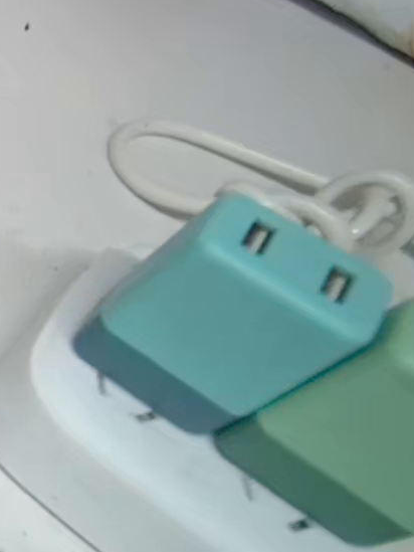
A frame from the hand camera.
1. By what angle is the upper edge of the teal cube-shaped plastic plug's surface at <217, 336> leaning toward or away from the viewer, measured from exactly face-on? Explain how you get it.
Normal (right, down, forward): [-0.21, 0.50, -0.84]
Result: 34° toward
